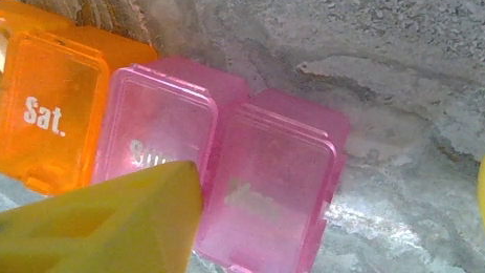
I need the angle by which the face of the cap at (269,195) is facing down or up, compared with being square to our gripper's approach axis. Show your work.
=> Normal (right, down, forward): [-0.41, 0.31, -0.86]
Fingers: [0.18, -0.65, 0.74]
Result: up by 22°
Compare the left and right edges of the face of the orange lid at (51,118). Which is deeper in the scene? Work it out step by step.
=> Normal (right, down, forward): [-0.39, 0.30, -0.87]
Result: the left edge
